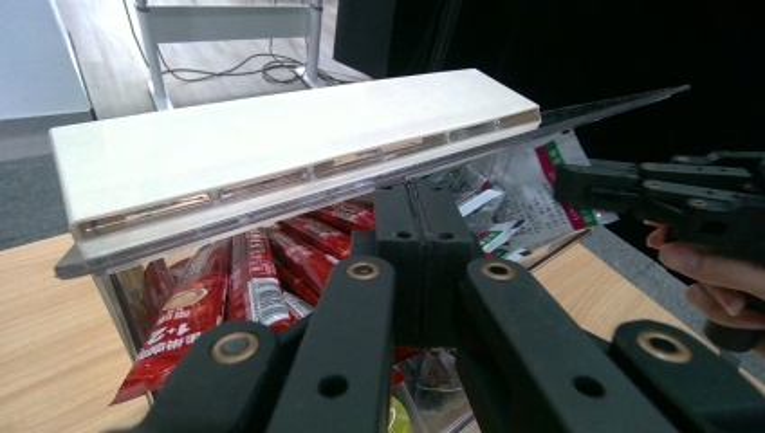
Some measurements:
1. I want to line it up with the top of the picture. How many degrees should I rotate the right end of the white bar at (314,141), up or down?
turn it down by 12 degrees
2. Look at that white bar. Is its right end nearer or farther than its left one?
farther
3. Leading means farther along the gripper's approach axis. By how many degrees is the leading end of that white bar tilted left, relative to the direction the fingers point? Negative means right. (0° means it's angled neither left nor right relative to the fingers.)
-53
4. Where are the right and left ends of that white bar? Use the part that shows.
(536,94) and (57,196)
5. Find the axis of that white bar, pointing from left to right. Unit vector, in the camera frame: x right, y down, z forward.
[0.79, -0.29, 0.54]
